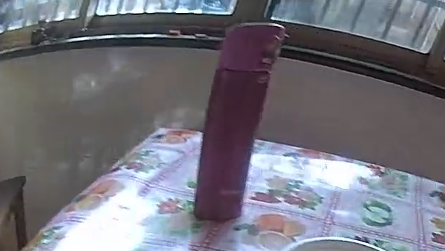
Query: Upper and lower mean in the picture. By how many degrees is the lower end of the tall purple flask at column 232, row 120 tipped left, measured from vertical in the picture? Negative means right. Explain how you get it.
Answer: Ends: lower column 216, row 222; upper column 259, row 21
Result: 12
